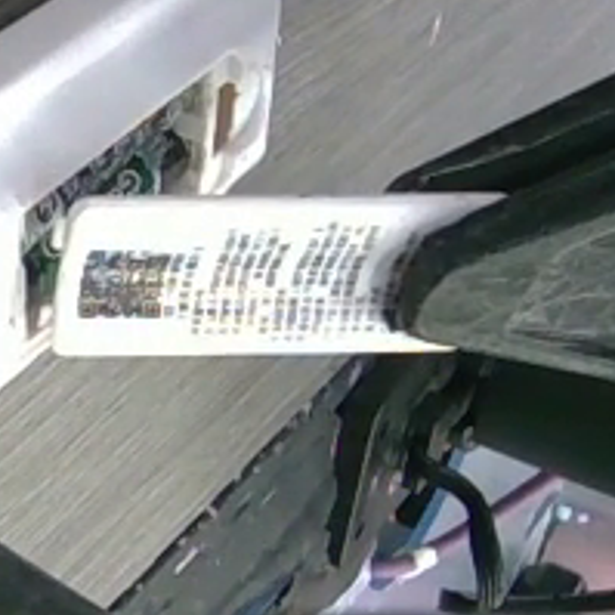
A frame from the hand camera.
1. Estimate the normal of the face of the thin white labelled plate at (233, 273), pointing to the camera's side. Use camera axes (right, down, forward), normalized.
x=0.28, y=0.50, z=-0.82
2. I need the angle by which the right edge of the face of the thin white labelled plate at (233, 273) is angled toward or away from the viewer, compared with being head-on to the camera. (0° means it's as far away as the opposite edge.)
16 deg away from the viewer.
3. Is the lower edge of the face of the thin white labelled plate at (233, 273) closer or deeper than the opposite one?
Deeper.
